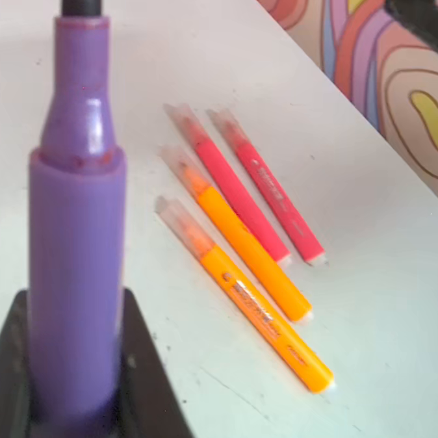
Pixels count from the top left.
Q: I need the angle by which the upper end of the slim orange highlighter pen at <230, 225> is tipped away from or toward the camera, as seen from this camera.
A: Toward the camera by 4 degrees
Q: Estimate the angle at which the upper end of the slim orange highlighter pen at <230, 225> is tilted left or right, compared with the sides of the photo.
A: Left by 39 degrees
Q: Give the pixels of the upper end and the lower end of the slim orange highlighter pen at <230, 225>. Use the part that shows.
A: <166, 146> and <307, 321>
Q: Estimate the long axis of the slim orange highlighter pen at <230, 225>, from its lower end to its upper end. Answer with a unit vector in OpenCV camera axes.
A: x=-0.64, y=-0.77, z=-0.04
